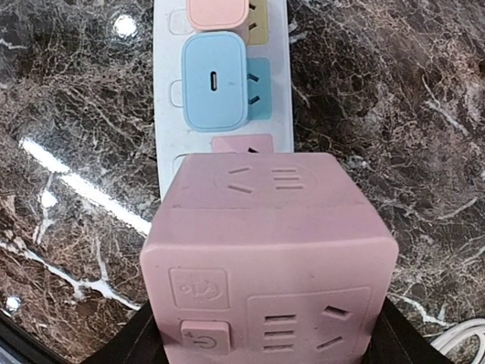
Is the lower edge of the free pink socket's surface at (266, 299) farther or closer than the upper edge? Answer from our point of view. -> farther
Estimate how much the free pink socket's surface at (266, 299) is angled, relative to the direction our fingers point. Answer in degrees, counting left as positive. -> -6
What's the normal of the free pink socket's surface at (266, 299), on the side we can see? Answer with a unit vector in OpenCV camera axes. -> x=0.01, y=0.37, z=-0.93
